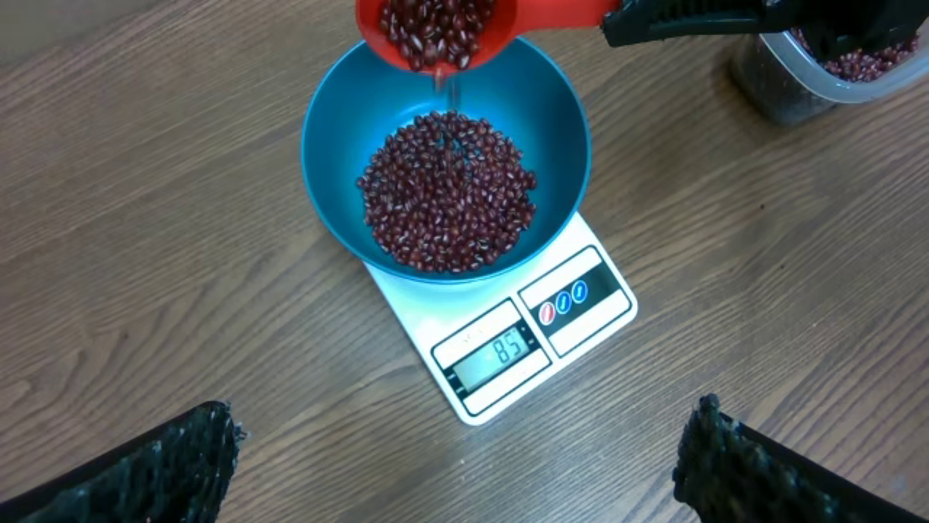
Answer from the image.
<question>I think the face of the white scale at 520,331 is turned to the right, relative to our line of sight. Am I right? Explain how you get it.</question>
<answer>Normal (right, down, forward): x=0.10, y=-0.15, z=-0.98
Result: yes</answer>
